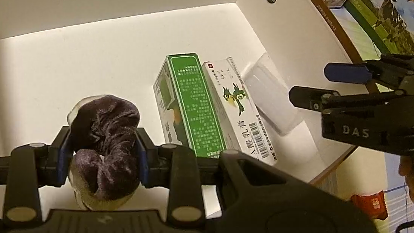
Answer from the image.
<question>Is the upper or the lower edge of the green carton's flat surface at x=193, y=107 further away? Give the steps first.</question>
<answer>Normal (right, down, forward): x=0.36, y=-0.38, z=-0.85
Result: Upper</answer>
